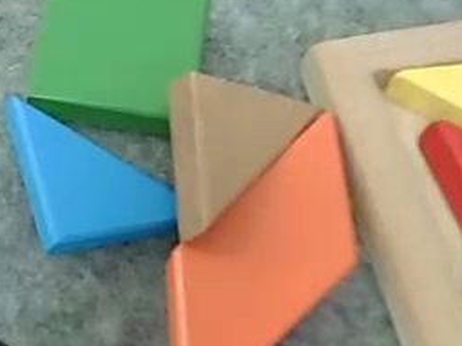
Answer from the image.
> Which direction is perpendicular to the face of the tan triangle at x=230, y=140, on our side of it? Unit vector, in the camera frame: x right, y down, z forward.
x=0.48, y=-0.40, z=-0.78
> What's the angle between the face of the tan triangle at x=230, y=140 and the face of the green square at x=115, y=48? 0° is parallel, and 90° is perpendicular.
11 degrees.
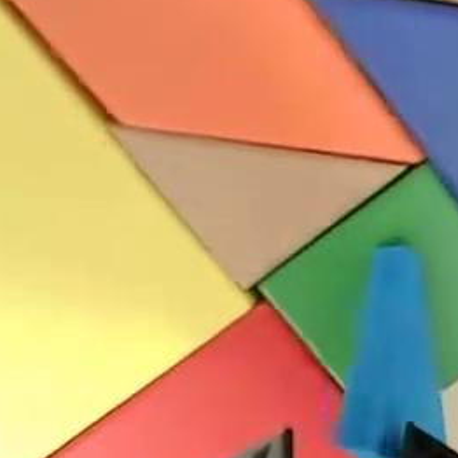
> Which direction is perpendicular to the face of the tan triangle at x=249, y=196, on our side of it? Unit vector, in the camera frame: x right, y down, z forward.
x=-0.13, y=0.27, z=-0.95
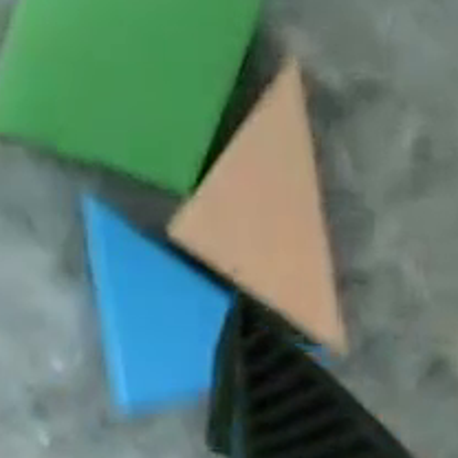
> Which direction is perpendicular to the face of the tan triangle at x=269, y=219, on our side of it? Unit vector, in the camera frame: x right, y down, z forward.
x=0.19, y=0.02, z=-0.98
